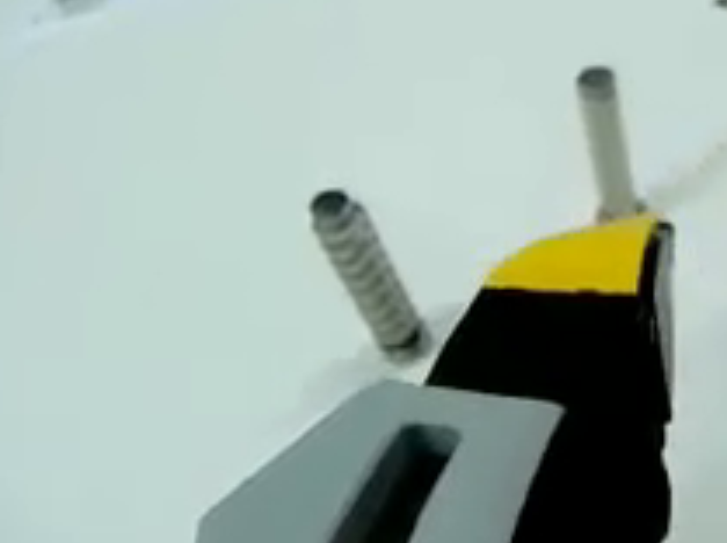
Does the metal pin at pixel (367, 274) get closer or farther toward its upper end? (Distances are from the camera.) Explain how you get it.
Ends: upper (326, 191); lower (413, 354)
Axis, lower to upper (right, down, forward): (-0.32, -0.65, -0.69)
Result: Closer.
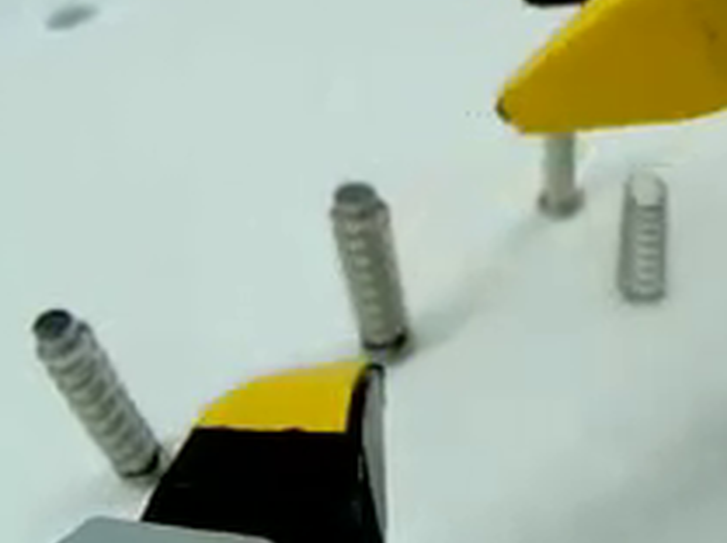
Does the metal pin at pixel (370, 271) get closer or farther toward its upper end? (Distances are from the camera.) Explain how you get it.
Ends: upper (352, 182); lower (390, 359)
Axis, lower to upper (right, down, forward): (-0.14, -0.70, -0.69)
Result: Closer.
